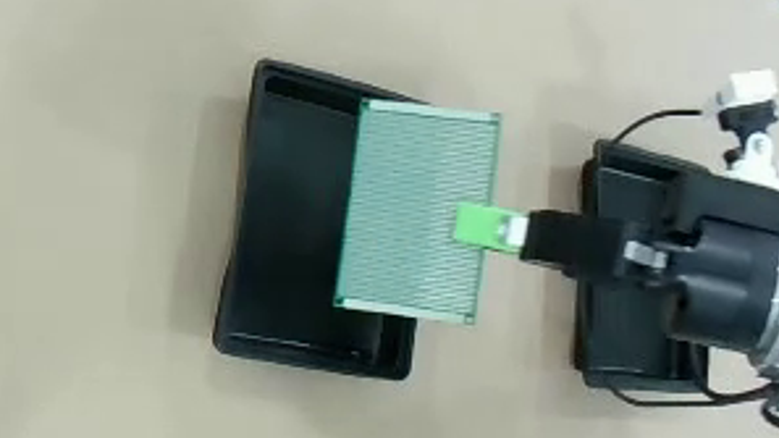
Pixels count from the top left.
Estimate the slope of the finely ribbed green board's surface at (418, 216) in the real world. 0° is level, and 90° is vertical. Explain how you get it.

Normal (right, down, forward): [-0.42, -0.13, -0.90]
Up: [0.50, -0.10, -0.86]
Result: 54°

